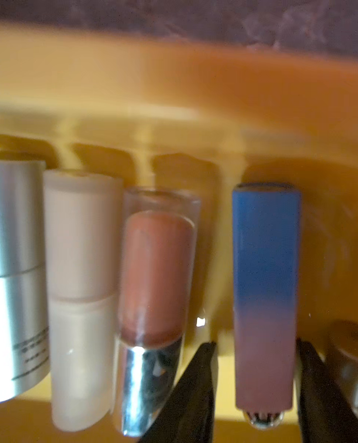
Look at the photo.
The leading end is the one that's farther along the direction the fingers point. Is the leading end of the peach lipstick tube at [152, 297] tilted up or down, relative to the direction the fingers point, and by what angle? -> 74 degrees up
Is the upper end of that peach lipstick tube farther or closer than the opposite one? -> closer
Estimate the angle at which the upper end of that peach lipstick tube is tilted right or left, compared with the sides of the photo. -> 6 degrees right
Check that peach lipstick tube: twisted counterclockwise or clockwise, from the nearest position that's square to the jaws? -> clockwise
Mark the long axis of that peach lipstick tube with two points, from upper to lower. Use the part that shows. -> [164, 188] and [137, 436]
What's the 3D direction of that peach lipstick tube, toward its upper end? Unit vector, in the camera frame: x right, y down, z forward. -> (0.12, -0.96, -0.24)
